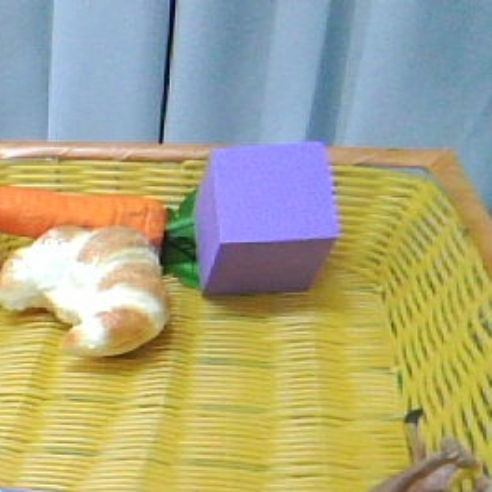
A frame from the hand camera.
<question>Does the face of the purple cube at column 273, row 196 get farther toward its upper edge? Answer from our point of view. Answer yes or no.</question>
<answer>yes</answer>
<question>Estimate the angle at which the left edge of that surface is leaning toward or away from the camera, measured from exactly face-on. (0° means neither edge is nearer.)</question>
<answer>toward by 11 deg</answer>
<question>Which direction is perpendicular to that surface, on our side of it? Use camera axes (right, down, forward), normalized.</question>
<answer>(0.14, -0.47, -0.87)</answer>
